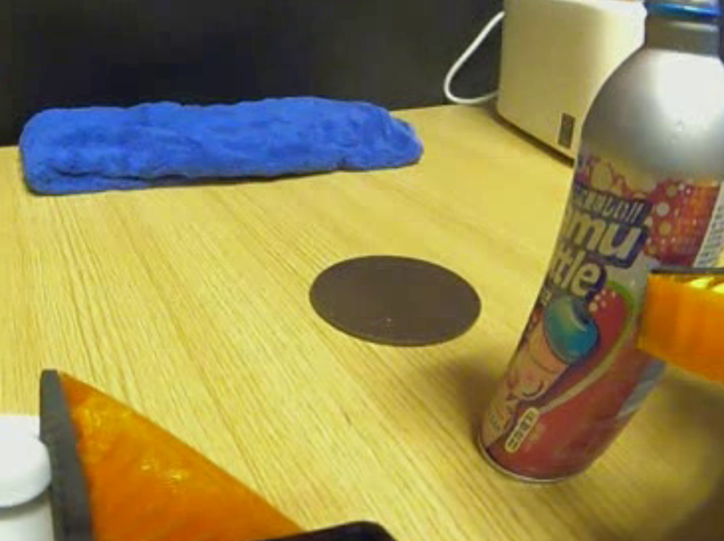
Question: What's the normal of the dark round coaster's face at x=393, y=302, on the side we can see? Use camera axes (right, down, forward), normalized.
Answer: [0.12, -0.86, -0.50]

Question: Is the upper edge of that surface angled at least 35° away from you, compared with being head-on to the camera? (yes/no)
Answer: yes

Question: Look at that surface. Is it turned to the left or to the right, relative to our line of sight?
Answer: right

